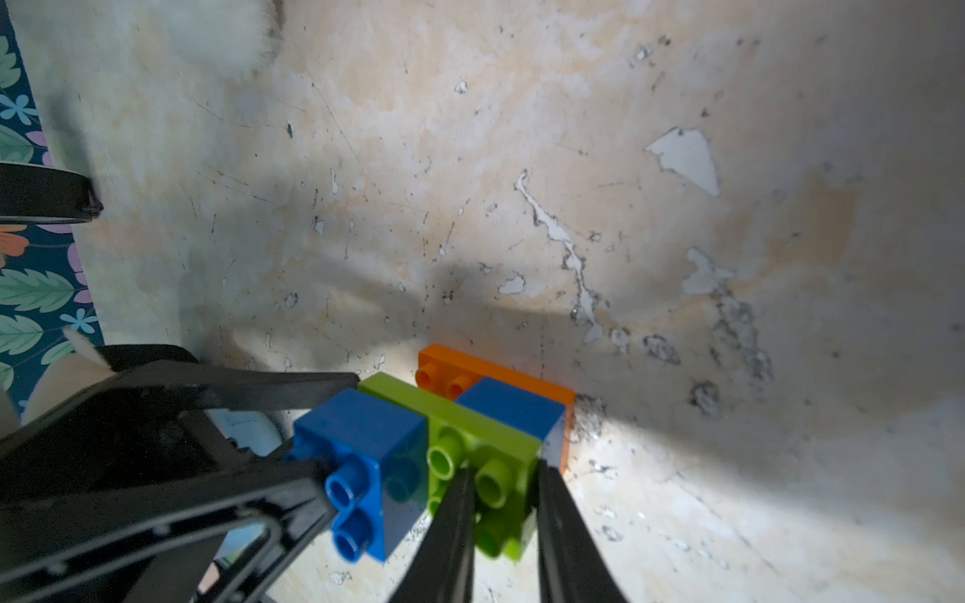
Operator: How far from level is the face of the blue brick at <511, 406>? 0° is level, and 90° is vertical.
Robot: 89°
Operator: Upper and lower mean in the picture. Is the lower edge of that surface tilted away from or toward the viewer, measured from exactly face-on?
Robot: toward
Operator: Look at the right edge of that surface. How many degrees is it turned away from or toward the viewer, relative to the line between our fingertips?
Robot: 3° away
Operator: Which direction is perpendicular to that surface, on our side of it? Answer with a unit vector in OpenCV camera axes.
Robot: [0.04, -0.95, -0.32]
